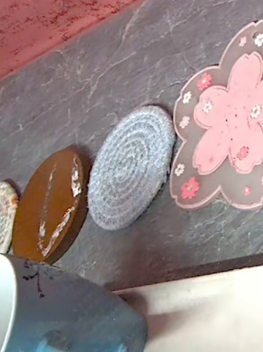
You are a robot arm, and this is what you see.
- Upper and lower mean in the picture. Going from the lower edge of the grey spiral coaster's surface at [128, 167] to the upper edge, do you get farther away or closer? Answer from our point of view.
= farther away
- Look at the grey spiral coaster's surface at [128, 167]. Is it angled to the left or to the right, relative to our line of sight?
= to the left
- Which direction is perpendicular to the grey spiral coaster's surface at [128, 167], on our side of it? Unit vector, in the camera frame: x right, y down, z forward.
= [-0.77, -0.33, -0.55]
